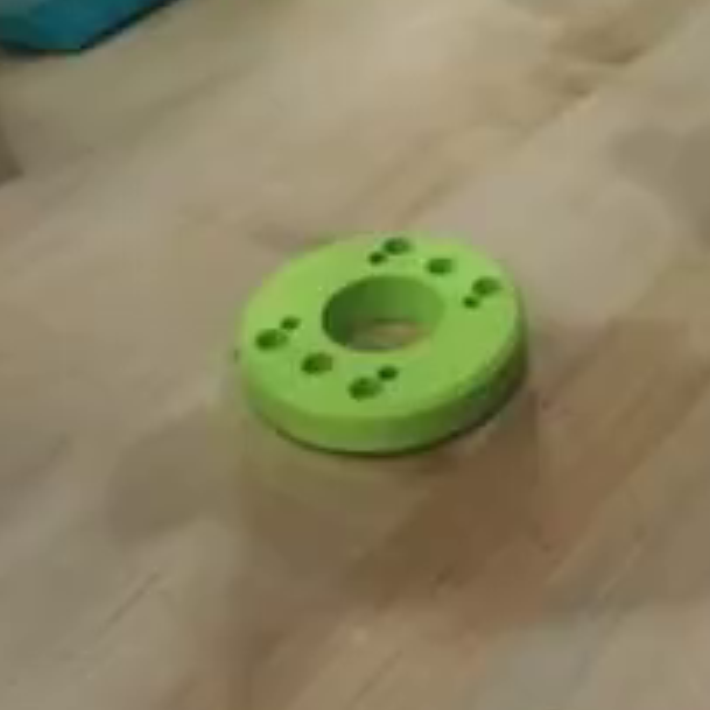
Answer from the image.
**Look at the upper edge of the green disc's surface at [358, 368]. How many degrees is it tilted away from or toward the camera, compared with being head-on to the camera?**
away by 47°

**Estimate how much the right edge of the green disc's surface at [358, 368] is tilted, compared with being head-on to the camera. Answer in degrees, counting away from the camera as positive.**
-9

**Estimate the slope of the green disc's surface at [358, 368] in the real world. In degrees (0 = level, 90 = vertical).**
1°

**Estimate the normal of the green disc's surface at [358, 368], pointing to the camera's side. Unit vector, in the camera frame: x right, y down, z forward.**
x=-0.11, y=-0.73, z=-0.67

